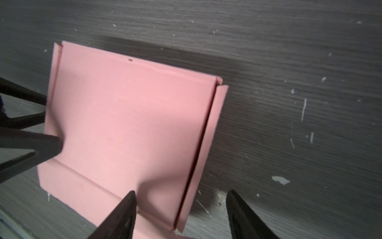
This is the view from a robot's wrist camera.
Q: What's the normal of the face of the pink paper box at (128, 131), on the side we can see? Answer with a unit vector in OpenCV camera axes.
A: [-0.22, -0.02, -0.97]
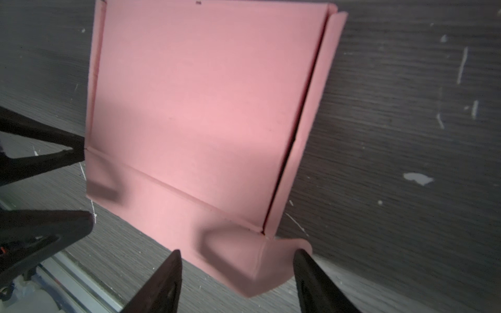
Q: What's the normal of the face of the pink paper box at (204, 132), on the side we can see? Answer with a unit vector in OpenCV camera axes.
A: [-0.30, 0.06, -0.95]
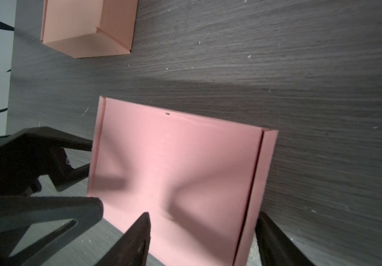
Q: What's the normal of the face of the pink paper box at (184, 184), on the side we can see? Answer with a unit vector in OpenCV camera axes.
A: [-0.52, -0.04, -0.85]
